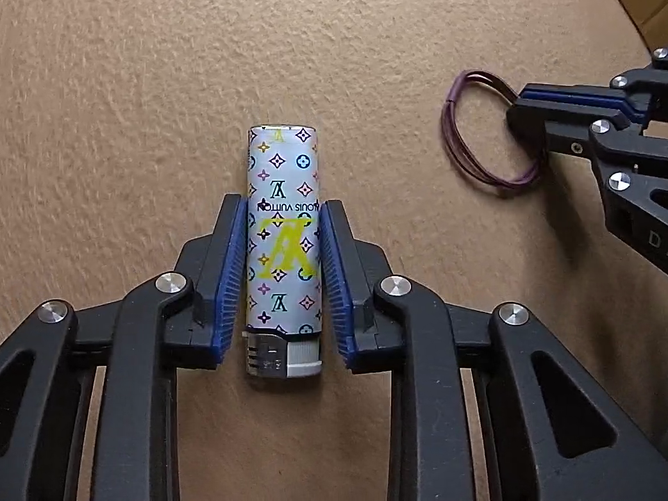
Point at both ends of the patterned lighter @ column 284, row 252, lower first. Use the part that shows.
column 284, row 378 and column 283, row 125
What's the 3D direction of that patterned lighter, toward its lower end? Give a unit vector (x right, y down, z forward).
[0.03, 1.00, -0.06]
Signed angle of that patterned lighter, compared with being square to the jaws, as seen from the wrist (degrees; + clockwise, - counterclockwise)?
0
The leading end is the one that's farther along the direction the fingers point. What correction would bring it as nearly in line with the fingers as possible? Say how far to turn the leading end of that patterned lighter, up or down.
Turn it down by 50 degrees.
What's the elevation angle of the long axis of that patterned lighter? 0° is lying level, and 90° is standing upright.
2 degrees.
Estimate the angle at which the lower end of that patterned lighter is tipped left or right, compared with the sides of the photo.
0 degrees.
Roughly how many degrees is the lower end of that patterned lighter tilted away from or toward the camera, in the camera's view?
Toward by 3 degrees.
